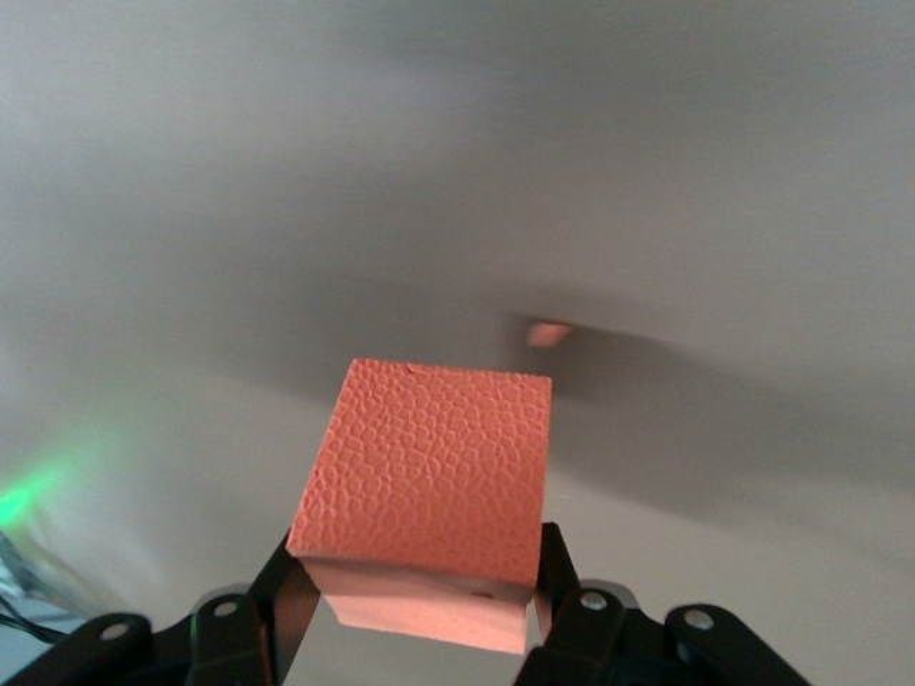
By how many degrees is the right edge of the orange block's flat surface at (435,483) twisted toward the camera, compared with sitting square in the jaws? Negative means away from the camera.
3

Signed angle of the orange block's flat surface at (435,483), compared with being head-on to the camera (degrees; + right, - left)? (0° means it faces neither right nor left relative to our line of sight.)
-6

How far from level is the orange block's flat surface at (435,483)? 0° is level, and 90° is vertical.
77 deg

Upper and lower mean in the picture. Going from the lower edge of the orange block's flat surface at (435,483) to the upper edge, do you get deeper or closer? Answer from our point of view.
deeper

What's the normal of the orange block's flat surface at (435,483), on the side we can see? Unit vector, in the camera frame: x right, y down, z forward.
[-0.06, -0.66, -0.75]

